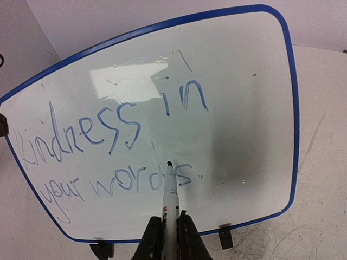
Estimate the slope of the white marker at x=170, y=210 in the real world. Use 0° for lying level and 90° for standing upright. 33°
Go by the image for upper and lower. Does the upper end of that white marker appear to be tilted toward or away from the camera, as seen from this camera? Away
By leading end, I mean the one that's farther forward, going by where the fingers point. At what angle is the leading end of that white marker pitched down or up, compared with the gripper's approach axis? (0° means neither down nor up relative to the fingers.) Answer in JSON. {"direction": "down", "degrees": 8}
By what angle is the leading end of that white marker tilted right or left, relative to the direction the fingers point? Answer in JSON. {"direction": "none", "degrees": 0}
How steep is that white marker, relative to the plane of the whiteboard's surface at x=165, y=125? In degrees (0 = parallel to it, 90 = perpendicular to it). 87°
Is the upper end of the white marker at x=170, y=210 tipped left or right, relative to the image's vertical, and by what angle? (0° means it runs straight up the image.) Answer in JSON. {"direction": "none", "degrees": 0}
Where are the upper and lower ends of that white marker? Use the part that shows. x=170, y=161 and x=170, y=259
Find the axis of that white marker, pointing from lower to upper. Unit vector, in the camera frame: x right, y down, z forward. (-0.02, -0.32, 0.95)
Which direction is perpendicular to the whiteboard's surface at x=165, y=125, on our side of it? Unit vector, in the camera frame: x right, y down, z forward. (-0.04, 0.33, -0.94)
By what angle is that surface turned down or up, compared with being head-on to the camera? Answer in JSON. {"direction": "down", "degrees": 18}
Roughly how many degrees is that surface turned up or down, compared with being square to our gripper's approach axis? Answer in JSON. {"direction": "up", "degrees": 7}
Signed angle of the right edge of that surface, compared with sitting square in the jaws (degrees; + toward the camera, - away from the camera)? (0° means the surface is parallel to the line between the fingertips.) 4
